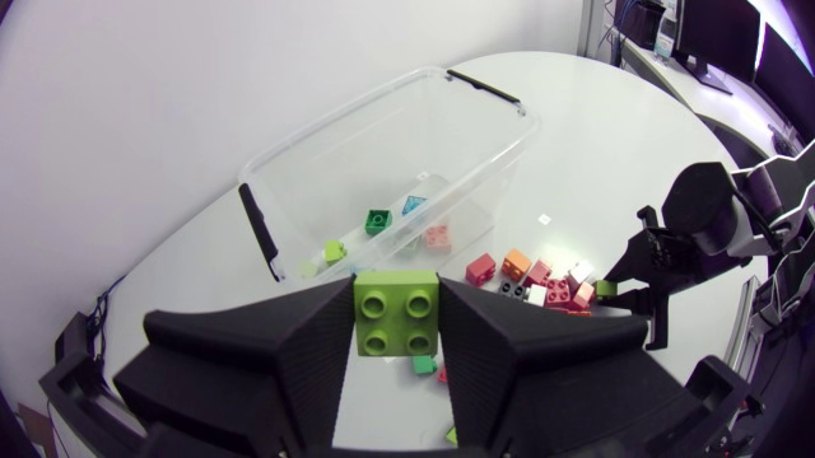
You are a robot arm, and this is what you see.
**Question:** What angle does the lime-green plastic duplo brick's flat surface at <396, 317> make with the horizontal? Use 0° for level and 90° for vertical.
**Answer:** 42 degrees

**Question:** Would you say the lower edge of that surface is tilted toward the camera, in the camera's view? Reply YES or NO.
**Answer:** NO

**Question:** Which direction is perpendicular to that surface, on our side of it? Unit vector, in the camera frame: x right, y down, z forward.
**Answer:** (0.03, 0.13, -0.99)

